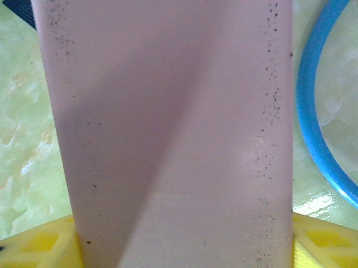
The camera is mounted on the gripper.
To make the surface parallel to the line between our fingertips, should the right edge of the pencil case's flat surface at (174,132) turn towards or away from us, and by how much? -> Turn it away from us by 1 deg
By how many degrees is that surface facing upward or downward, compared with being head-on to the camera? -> Downward by 9 deg
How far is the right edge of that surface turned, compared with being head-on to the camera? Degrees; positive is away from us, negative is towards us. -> -3
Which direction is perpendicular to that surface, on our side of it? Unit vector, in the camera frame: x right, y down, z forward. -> x=-0.04, y=0.16, z=-0.99
